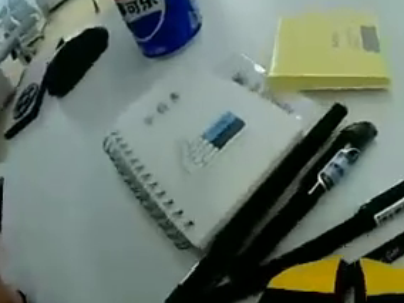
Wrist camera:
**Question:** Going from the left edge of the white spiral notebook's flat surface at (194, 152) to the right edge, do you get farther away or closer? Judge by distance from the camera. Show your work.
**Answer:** Normal (right, down, forward): [-0.40, -0.51, -0.76]
Result: closer

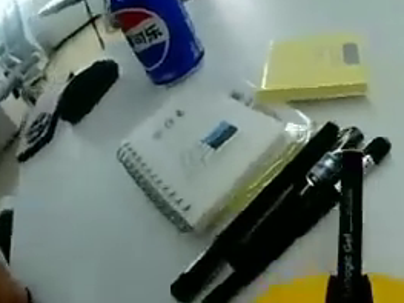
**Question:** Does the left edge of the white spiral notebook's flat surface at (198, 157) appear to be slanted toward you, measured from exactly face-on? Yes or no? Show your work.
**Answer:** Normal (right, down, forward): [-0.44, -0.61, -0.65]
Result: no

